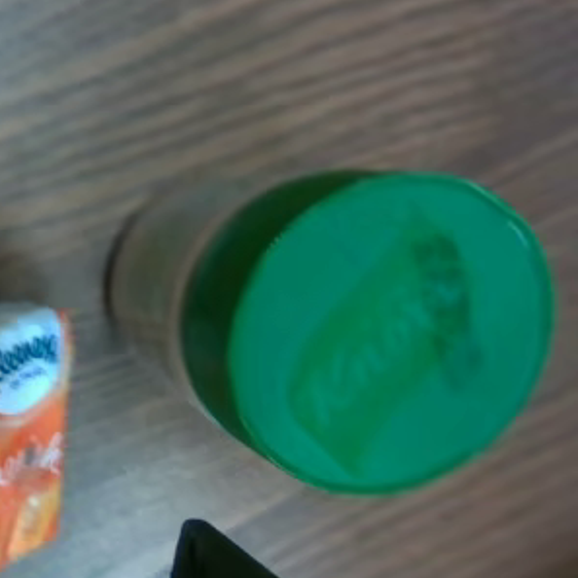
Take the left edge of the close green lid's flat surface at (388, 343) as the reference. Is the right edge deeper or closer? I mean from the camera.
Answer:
deeper
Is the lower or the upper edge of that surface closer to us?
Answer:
upper
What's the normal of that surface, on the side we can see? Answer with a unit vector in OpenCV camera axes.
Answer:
(0.50, 0.16, -0.85)
